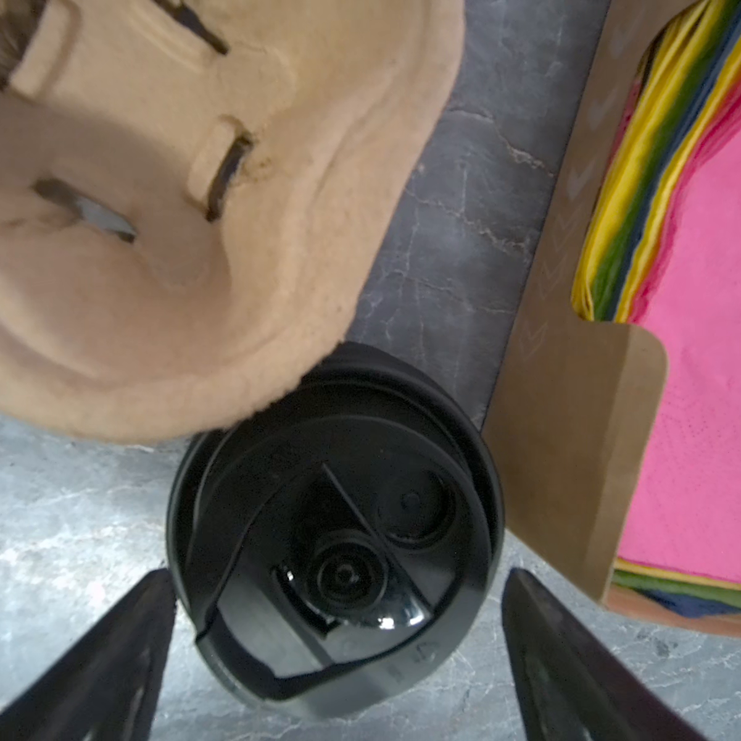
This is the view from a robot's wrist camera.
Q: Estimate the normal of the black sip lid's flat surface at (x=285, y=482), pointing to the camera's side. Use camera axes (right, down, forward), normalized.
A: (0.23, 0.17, -0.96)
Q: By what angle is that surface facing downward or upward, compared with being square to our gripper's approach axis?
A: up by 19 degrees
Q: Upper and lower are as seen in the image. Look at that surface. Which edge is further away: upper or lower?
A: lower
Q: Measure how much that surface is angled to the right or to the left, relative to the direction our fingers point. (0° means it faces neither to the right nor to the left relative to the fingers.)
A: right by 9 degrees
